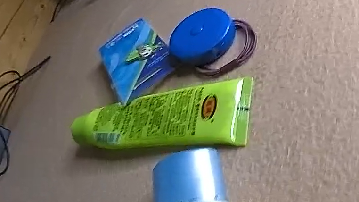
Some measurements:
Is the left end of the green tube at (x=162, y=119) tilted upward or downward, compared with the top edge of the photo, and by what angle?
Downward by 8°
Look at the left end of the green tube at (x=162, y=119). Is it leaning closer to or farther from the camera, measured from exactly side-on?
Farther from the camera
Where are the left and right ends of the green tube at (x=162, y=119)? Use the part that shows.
(x=71, y=134) and (x=255, y=110)
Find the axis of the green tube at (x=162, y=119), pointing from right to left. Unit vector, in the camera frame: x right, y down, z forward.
[-0.84, 0.12, 0.52]
